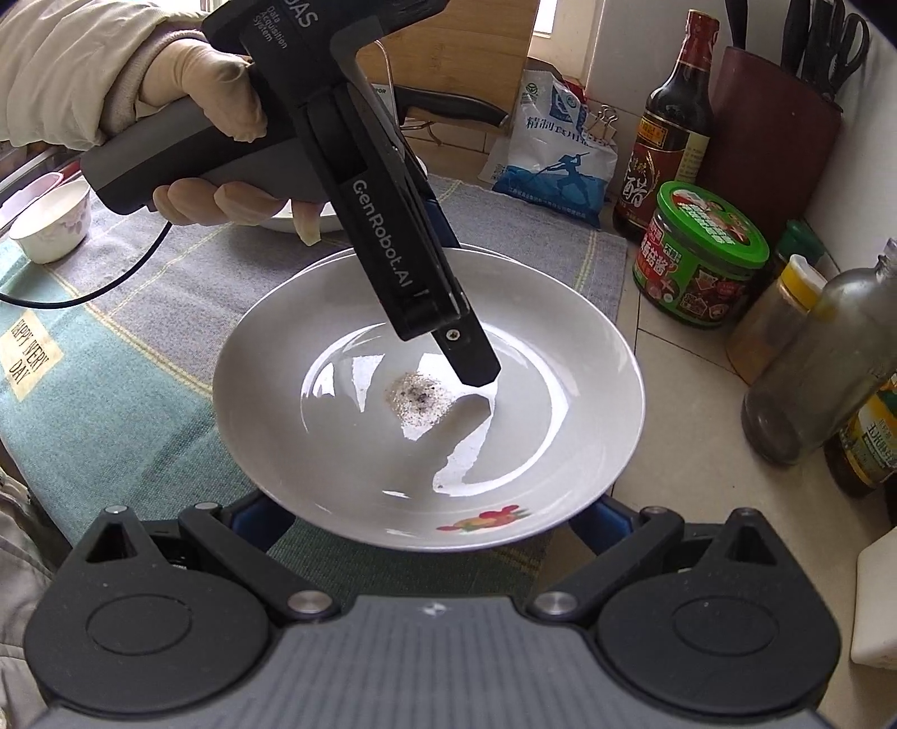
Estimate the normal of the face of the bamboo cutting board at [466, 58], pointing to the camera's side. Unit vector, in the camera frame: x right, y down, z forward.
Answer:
[-0.27, 0.43, -0.86]
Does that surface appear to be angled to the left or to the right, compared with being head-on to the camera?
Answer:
left
